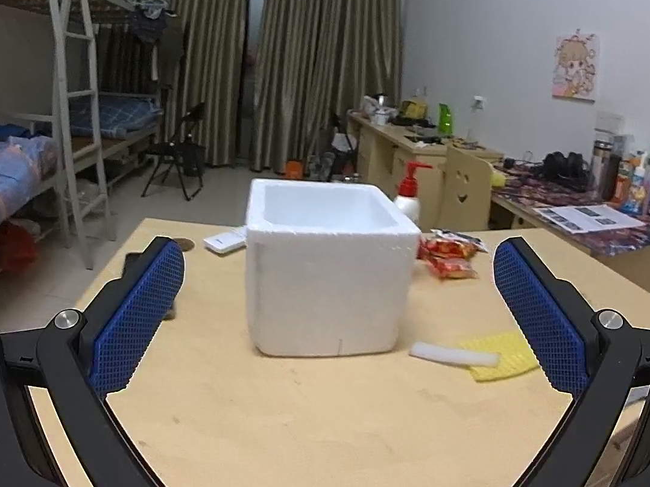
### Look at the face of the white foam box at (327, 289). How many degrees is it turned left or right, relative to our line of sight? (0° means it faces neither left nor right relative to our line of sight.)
Right by 11°.

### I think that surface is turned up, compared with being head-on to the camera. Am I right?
No.

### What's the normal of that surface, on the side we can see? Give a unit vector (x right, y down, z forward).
(0.15, 0.43, -0.89)

